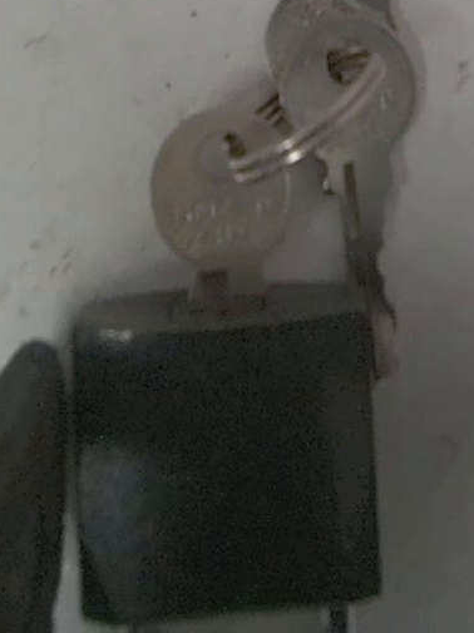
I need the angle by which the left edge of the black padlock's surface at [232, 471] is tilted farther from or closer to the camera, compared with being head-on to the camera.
5° closer to the camera

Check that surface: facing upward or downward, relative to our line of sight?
downward

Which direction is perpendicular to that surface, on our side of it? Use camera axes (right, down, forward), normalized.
[0.09, 0.31, -0.95]

